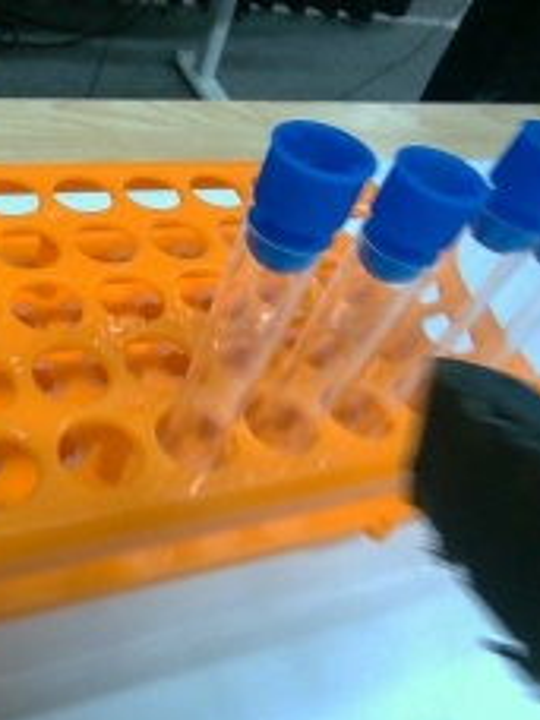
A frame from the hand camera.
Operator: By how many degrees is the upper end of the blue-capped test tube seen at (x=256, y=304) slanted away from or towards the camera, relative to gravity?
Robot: 2° towards
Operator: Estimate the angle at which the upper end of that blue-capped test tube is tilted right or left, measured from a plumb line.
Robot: 1° left
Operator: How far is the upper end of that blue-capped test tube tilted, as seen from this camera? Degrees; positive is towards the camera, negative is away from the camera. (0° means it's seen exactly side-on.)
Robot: 44
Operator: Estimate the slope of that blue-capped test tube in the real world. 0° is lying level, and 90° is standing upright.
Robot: 88°
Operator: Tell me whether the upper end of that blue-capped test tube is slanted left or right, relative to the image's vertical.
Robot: right
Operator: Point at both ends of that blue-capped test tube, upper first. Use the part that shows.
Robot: (x=334, y=128) and (x=185, y=465)
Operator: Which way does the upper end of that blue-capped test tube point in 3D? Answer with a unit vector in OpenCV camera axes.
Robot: (0.32, -0.64, -0.70)
